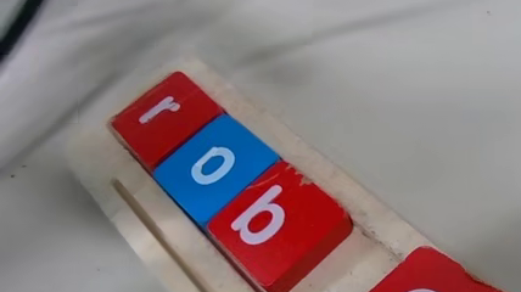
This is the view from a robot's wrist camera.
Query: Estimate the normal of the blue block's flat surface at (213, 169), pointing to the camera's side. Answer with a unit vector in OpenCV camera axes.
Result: (-0.37, -0.62, -0.69)
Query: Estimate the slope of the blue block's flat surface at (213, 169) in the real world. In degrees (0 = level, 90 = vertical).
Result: 1°
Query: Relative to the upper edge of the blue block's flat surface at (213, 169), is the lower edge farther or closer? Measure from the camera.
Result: closer
